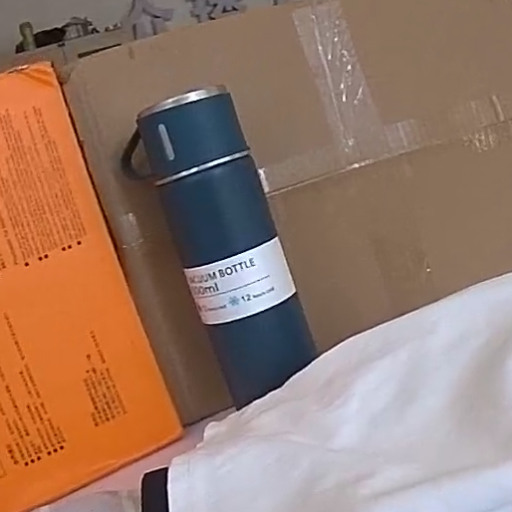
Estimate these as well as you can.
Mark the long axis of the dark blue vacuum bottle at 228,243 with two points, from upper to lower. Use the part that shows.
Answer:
176,96 and 282,391
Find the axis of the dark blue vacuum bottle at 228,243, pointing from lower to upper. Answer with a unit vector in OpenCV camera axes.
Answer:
[-0.34, -0.93, -0.12]
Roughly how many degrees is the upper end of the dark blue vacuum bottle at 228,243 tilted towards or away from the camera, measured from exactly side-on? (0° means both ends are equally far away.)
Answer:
towards by 5 degrees
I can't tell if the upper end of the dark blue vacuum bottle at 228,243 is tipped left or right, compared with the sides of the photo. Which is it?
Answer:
left
